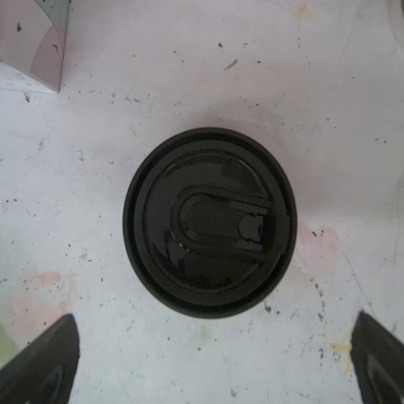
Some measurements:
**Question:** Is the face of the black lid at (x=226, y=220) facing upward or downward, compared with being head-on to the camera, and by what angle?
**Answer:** Down by 5°.

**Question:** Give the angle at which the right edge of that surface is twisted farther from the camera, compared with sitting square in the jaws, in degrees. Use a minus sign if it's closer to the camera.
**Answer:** 1

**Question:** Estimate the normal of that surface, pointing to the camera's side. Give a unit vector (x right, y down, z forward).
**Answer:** x=-0.01, y=0.02, z=-1.00

